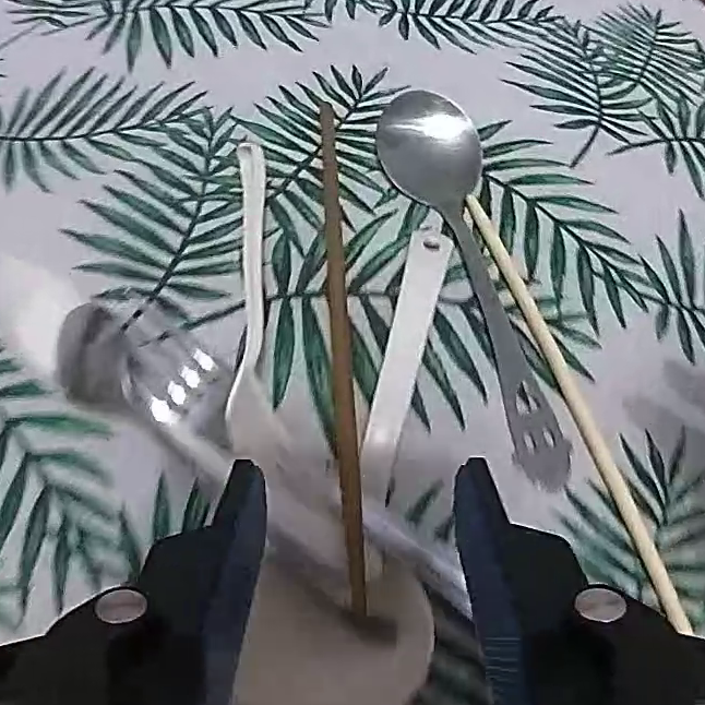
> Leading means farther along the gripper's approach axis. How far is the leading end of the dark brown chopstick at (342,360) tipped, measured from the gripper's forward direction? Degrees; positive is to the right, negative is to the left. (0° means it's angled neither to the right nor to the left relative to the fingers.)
-5
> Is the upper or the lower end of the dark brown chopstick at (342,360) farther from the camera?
upper
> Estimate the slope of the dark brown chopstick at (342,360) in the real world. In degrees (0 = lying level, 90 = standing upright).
6°
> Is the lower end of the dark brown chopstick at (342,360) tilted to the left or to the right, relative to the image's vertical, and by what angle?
right by 4°
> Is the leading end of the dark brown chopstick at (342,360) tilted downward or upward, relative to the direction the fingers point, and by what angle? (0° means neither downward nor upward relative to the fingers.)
up by 36°
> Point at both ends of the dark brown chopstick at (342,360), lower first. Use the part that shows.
(360,617) and (326,104)
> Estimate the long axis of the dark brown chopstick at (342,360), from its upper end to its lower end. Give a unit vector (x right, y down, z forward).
x=0.06, y=0.82, z=-0.57
